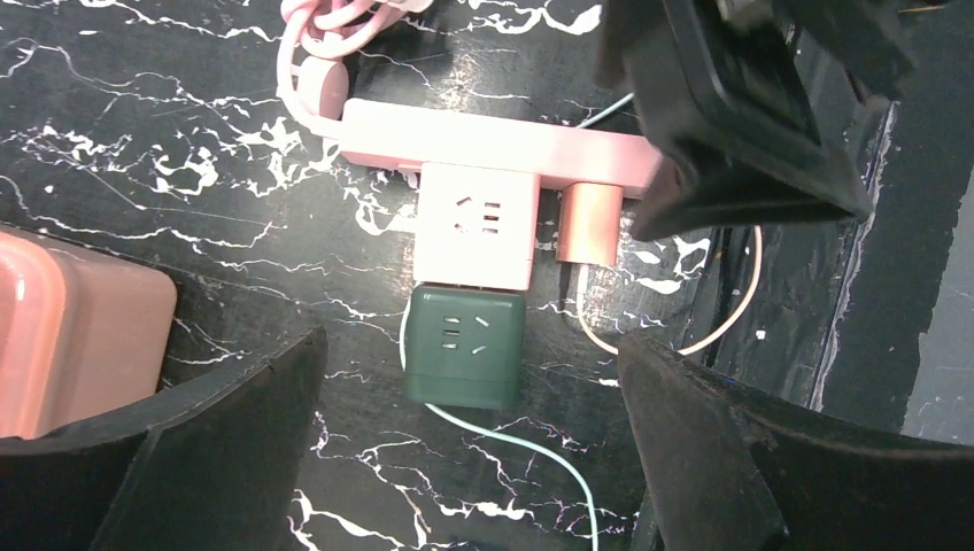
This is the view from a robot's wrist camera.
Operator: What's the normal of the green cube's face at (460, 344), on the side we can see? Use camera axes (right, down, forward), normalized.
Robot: x=0.02, y=0.00, z=-1.00
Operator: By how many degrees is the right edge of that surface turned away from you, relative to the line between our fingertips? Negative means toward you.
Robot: 0
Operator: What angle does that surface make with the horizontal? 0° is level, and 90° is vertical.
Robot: 2°
